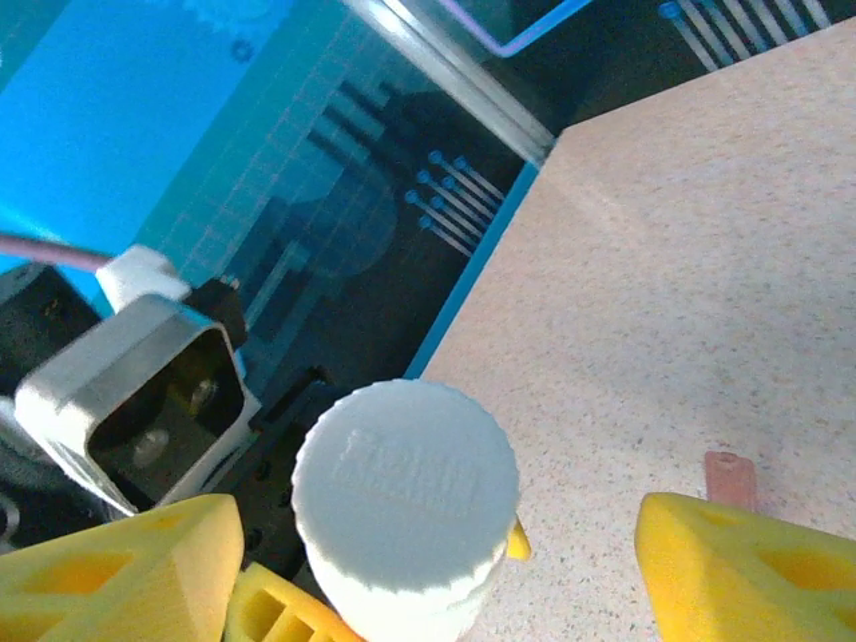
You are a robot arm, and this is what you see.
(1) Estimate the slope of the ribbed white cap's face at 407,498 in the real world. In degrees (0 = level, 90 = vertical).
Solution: 55°
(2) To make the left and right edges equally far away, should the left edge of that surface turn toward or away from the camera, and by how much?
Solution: turn it away from the camera by 1°
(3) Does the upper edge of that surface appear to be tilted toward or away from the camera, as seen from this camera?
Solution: away
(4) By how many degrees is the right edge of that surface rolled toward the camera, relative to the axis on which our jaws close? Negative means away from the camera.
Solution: -4
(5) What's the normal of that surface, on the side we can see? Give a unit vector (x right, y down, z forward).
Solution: x=0.05, y=-0.62, z=-0.78
